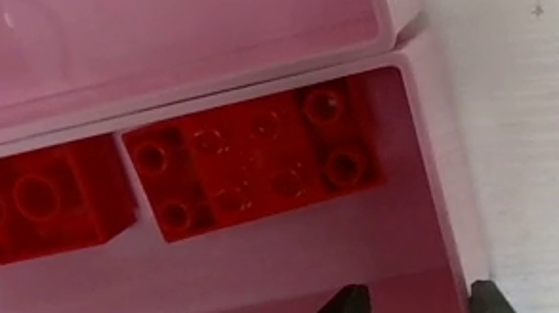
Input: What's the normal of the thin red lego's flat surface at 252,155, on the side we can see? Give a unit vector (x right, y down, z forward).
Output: [-0.21, 0.28, -0.94]
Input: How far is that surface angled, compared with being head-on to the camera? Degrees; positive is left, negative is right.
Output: 14
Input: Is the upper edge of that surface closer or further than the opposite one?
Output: closer
